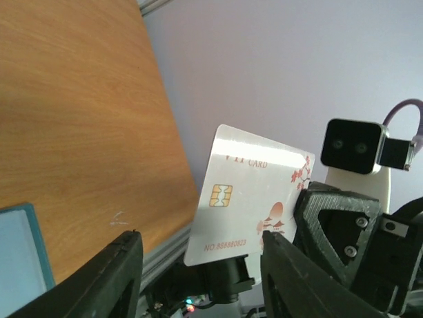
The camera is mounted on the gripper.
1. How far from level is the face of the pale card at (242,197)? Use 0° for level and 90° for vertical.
41°
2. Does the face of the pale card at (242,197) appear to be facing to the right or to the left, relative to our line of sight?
To the right
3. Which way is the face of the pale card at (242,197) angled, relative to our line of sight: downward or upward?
Downward
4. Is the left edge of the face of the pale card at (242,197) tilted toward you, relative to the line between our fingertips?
Yes
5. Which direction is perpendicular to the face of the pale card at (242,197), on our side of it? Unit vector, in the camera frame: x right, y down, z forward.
(0.67, 0.22, -0.71)
